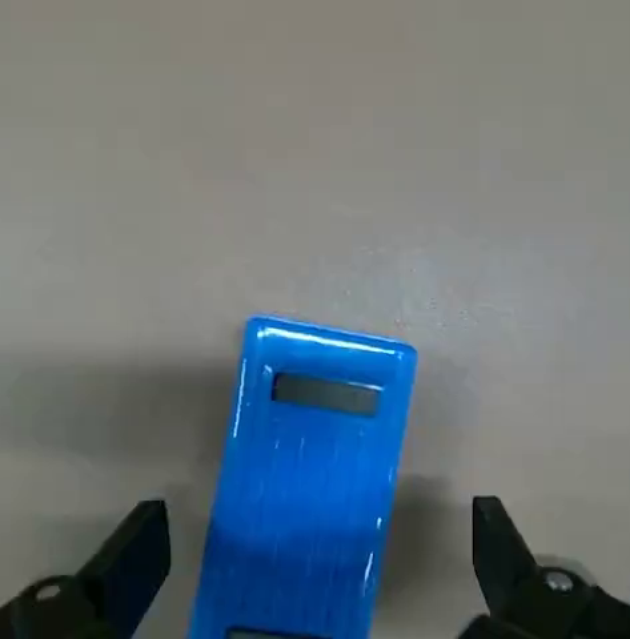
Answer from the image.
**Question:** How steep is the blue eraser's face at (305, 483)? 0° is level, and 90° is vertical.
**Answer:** 2°

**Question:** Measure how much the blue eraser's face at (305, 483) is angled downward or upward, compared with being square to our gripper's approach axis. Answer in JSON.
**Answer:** {"direction": "up", "degrees": 8}

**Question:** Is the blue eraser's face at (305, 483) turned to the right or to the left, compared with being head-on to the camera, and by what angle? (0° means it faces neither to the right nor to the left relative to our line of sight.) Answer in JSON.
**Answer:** {"direction": "left", "degrees": 1}

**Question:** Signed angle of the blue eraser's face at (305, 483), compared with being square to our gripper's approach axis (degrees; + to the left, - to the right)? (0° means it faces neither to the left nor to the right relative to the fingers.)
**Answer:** -4

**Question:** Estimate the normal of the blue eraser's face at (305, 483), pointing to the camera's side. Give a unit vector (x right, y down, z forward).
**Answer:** [-0.01, -0.03, -1.00]

